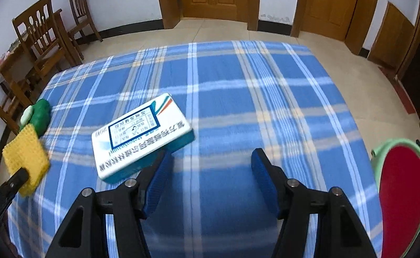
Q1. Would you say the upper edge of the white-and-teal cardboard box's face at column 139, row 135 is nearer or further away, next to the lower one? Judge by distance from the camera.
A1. further away

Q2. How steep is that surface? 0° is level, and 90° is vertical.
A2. 1 deg

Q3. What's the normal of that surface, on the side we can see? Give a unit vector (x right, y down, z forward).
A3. x=-0.05, y=-0.51, z=-0.86

